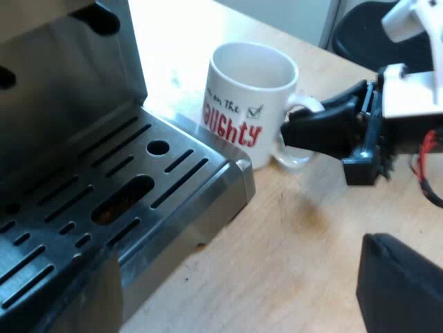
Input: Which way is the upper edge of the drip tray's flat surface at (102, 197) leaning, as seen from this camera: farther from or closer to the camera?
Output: Farther from the camera
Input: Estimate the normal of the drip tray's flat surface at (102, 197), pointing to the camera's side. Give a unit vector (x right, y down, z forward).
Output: [0.08, -0.67, -0.73]
